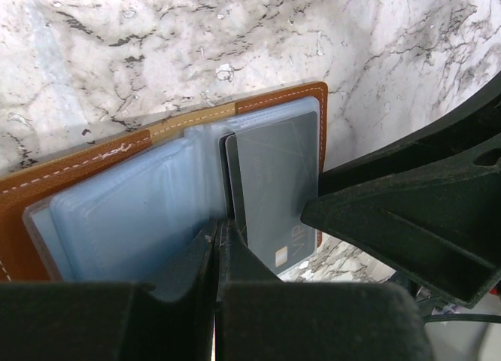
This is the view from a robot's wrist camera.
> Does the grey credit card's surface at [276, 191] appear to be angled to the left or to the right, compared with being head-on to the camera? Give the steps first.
Normal (right, down, forward): (0.63, 0.27, -0.73)
Result: right
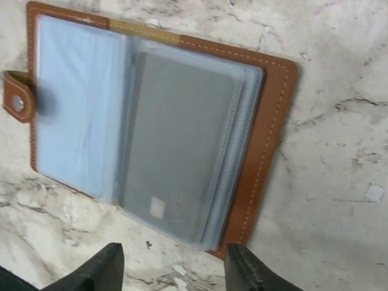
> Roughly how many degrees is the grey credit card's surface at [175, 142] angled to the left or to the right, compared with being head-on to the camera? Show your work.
Normal (right, down, forward): (-0.48, 0.16, -0.86)
Result: 32° left
